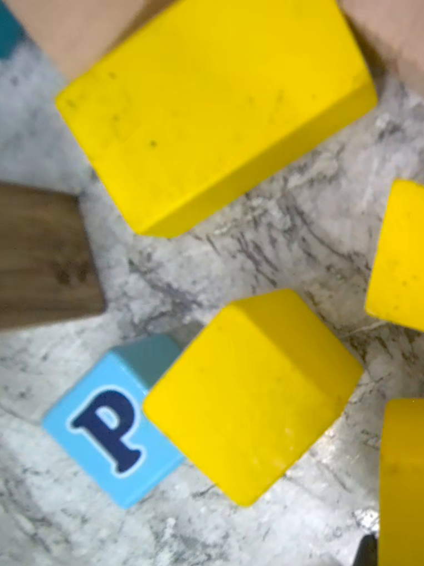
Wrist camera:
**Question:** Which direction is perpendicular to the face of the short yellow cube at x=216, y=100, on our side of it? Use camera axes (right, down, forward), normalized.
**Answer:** (-0.47, 0.09, -0.88)

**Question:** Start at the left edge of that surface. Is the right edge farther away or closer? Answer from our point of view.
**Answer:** Closer.

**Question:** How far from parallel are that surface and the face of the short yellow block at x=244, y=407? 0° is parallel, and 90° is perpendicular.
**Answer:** 2°.

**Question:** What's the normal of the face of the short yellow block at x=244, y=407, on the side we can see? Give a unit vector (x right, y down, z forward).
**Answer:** (-0.50, 0.08, -0.86)

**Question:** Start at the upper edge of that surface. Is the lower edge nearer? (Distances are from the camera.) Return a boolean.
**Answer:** False

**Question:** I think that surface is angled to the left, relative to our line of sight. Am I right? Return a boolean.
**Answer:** True

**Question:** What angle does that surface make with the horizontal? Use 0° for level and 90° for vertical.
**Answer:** 1°.

